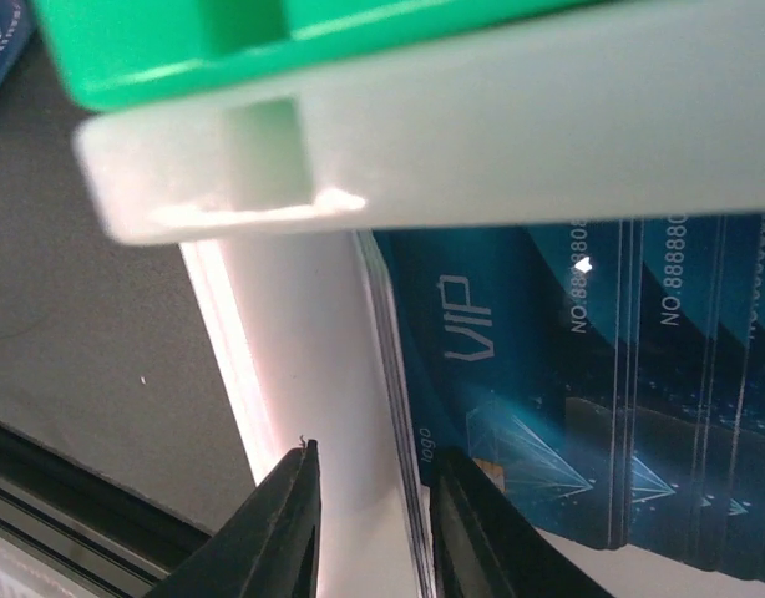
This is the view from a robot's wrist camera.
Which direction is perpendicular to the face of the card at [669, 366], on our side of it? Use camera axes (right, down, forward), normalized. x=-0.43, y=0.38, z=-0.82
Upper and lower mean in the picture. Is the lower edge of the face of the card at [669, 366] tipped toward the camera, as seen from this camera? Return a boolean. false
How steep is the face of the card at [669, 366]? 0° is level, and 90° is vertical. 6 degrees
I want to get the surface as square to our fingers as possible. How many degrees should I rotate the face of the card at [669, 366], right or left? turn it right by 26 degrees
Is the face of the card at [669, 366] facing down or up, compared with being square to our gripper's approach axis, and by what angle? up by 1 degree
